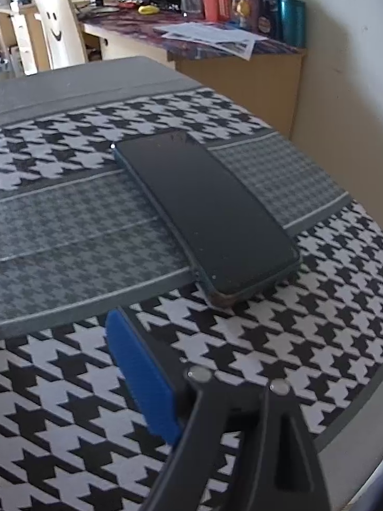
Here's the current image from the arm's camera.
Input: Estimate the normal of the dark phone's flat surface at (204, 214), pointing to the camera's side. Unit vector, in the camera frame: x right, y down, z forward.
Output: [0.22, -0.65, -0.73]
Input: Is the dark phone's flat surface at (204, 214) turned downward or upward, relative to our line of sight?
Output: Upward
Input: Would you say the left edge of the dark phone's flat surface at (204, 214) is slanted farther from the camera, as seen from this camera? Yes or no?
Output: No
